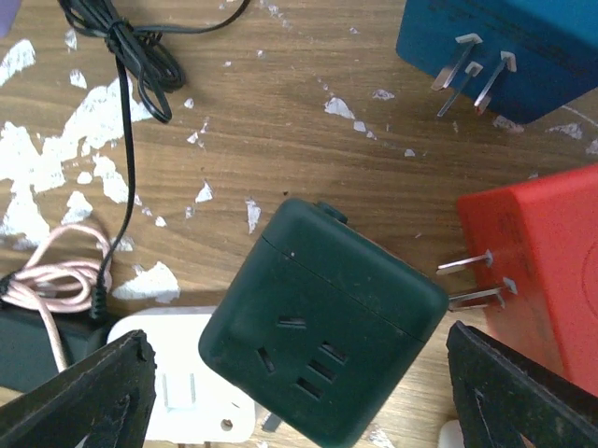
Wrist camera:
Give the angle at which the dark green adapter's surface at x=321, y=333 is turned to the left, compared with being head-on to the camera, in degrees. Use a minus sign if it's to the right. 4
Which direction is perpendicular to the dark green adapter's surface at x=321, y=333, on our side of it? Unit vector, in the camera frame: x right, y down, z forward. x=-0.13, y=0.02, z=-0.99
